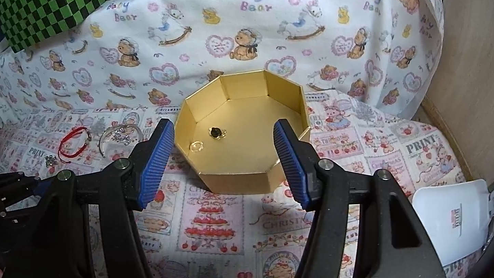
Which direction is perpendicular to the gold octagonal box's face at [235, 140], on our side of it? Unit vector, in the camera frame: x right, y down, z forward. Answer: [-0.14, -0.57, -0.81]
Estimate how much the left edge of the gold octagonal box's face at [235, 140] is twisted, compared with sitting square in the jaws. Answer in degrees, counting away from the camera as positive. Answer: 13
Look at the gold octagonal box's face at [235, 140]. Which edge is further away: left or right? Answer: the left edge
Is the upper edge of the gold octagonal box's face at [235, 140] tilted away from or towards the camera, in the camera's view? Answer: away from the camera
